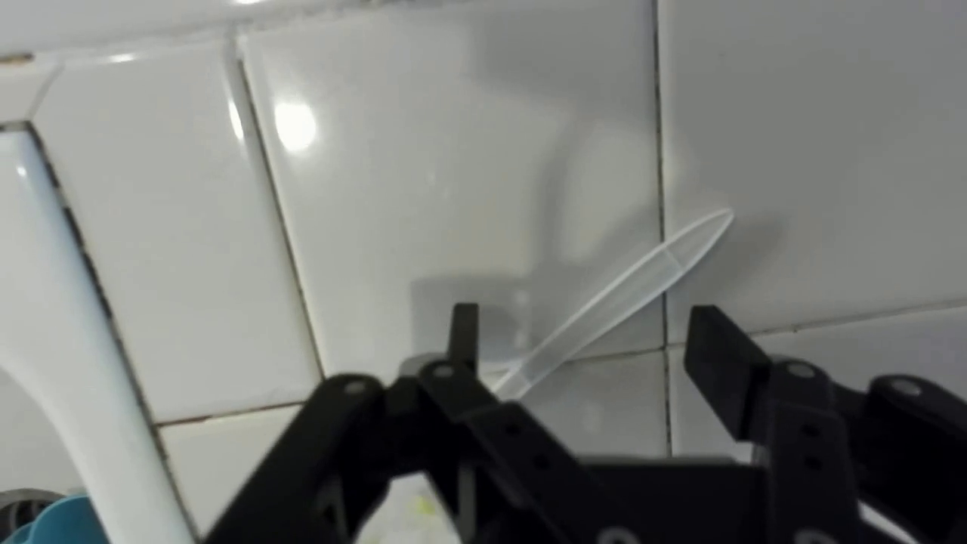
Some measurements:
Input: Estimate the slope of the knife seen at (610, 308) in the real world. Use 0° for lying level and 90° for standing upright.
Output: 0 degrees
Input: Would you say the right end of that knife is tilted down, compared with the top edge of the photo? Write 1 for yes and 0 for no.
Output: 0
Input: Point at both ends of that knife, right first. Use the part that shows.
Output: (734, 215) and (495, 394)
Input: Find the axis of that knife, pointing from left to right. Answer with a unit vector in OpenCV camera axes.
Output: x=0.77, y=-0.62, z=-0.16
